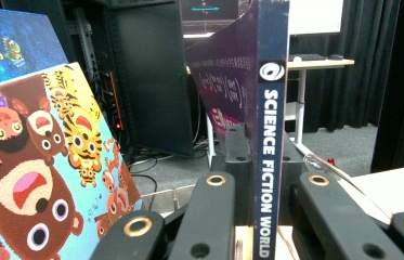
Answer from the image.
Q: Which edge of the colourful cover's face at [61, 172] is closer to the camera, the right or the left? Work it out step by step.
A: Normal (right, down, forward): x=0.97, y=-0.24, z=-0.08
Result: the left edge
